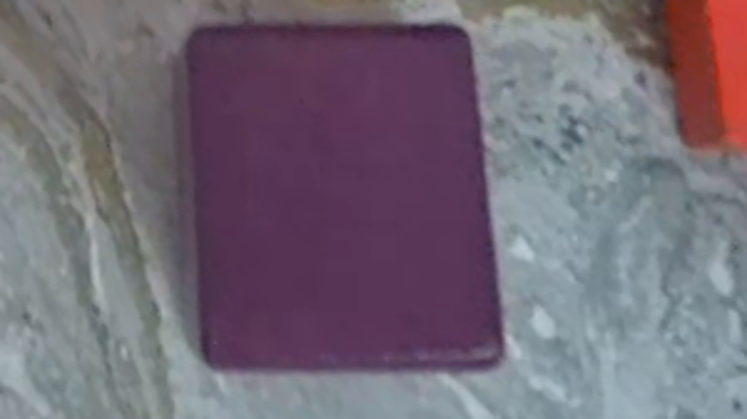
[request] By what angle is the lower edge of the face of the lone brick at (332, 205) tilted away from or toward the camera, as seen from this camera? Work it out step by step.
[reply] Normal (right, down, forward): [0.14, -0.02, -0.99]
Result: toward the camera by 1 degree
